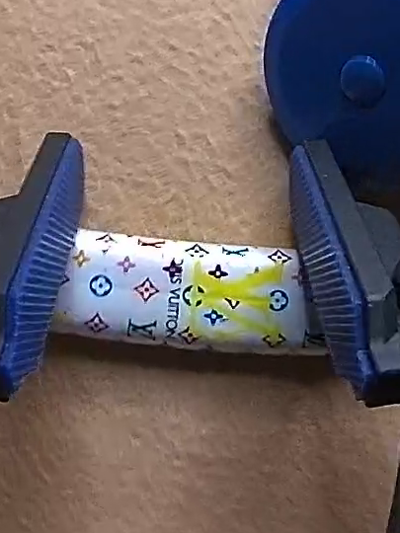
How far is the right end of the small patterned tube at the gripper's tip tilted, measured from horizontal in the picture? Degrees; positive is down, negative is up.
7
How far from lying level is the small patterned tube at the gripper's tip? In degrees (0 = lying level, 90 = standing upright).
6°
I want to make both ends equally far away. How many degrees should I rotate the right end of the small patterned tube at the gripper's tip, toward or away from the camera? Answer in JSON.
{"turn": "away", "degrees": 1}
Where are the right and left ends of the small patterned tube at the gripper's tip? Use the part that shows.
x=329, y=310 and x=60, y=277
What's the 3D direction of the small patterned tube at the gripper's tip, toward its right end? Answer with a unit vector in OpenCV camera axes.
(0.99, 0.13, -0.02)
